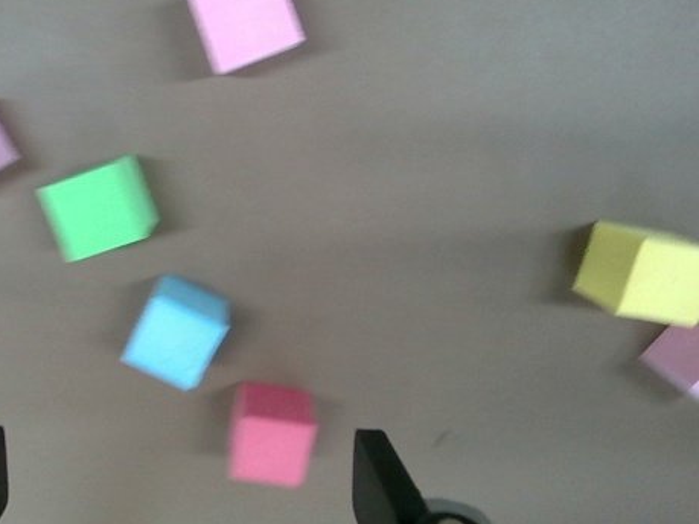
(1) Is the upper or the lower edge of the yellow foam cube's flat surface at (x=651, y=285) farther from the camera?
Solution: lower
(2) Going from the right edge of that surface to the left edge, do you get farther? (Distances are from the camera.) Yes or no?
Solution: no
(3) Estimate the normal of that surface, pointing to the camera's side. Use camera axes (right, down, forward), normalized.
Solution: x=0.19, y=0.28, z=-0.94
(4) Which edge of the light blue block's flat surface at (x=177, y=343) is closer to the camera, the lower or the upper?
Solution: upper
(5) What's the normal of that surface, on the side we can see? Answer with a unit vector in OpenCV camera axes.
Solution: x=0.18, y=0.30, z=-0.94
